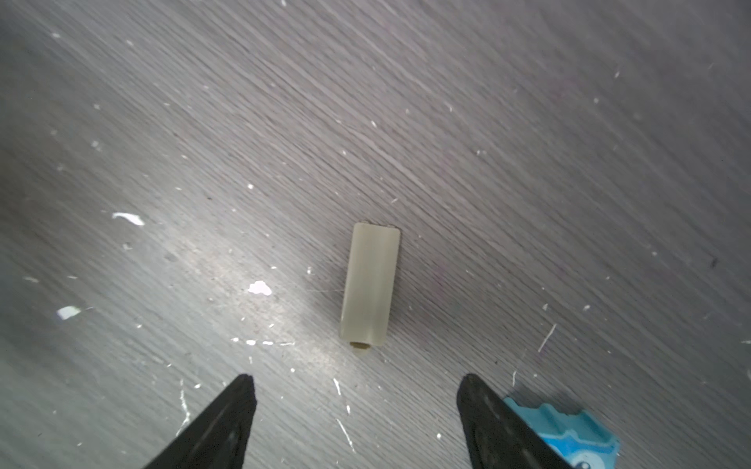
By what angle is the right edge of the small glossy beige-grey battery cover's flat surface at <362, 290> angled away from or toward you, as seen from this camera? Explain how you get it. Normal (right, down, forward): (-0.09, -0.06, -0.99)
Result: Toward by 8 degrees.
